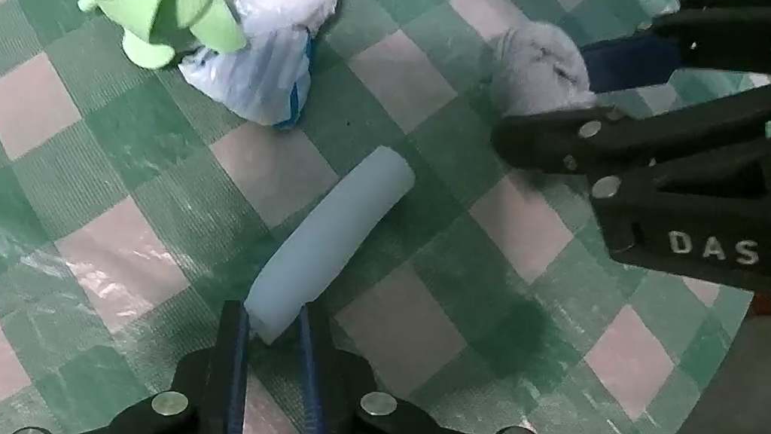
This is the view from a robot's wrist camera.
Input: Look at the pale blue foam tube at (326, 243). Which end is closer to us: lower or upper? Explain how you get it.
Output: Ends: lower (250, 329); upper (398, 154)
Axis, upper to lower (right, down, forward): (-0.54, 0.69, -0.47)
Result: lower
